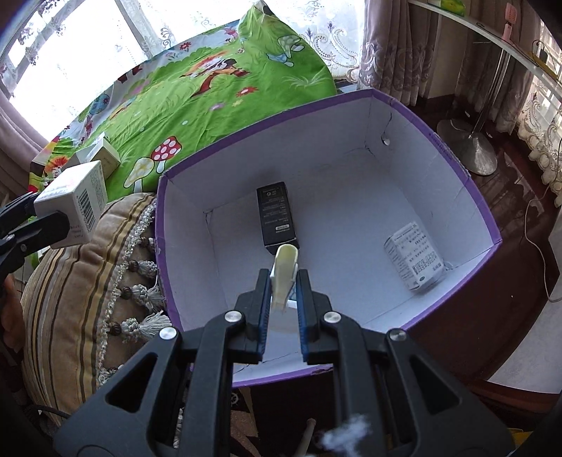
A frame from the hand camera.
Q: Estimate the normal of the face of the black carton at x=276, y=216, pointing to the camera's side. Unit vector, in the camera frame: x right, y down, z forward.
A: [-0.21, -0.39, -0.90]
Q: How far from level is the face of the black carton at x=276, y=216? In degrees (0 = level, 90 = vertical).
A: 0°.
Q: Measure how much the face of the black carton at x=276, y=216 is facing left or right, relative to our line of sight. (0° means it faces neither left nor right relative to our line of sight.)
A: 15° left.
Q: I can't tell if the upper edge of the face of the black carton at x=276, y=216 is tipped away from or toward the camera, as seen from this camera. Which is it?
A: Away.
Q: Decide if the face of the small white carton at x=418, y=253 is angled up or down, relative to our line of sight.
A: Up.
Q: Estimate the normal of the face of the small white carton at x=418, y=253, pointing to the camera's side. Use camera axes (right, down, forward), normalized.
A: [-0.22, -0.39, -0.90]
